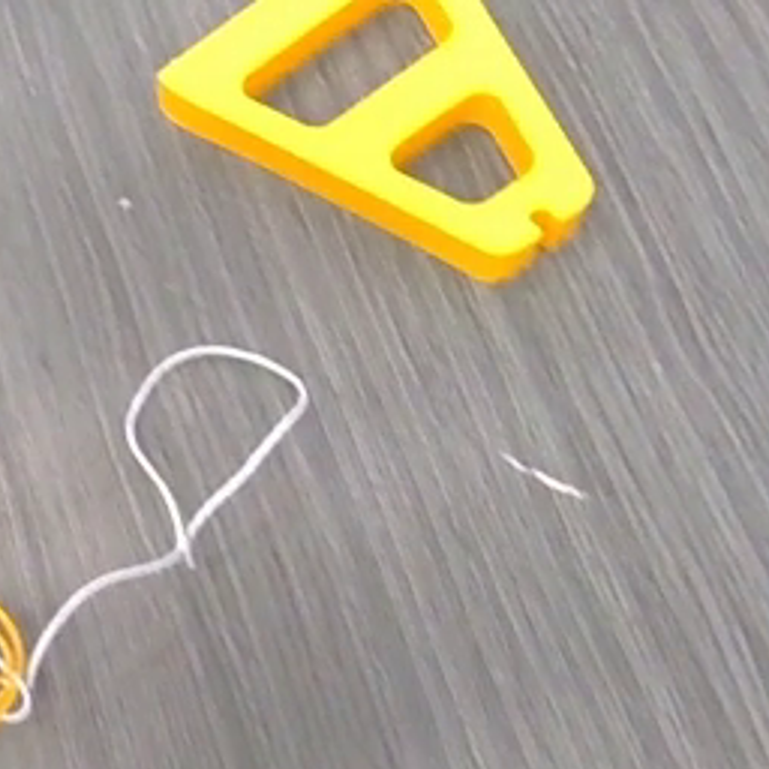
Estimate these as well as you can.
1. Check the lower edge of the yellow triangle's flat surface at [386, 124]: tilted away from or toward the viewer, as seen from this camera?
toward the viewer
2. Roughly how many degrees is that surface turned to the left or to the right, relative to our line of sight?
to the right by 4°
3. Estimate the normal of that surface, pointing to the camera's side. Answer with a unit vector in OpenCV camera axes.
(0.08, -0.48, -0.87)
